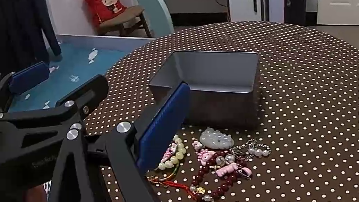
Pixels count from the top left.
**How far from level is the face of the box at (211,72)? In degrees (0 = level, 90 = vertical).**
1 degree.

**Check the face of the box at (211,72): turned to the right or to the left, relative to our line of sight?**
Left.

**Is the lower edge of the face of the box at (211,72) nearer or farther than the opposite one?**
Nearer.

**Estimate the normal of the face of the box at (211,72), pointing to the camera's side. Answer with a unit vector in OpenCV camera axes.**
x=-0.25, y=-0.75, z=-0.62

